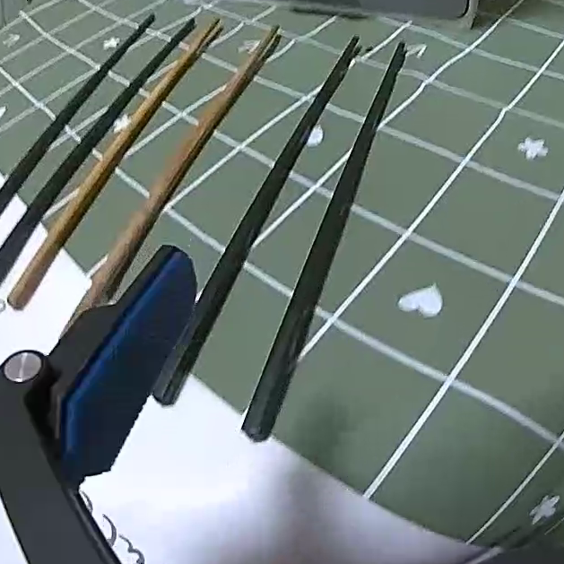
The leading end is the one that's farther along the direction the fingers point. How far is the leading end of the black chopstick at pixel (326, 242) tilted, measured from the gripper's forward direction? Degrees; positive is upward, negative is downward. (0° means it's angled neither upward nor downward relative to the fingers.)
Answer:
21
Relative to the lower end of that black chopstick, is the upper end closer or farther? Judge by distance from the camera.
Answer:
Farther.
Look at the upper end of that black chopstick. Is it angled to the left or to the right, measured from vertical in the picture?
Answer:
Right.
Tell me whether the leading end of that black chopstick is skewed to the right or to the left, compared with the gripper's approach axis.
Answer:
Right.
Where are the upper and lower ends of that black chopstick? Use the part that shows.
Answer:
(402, 42) and (254, 441)
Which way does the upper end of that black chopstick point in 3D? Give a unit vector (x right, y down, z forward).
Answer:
[0.33, -0.80, 0.50]
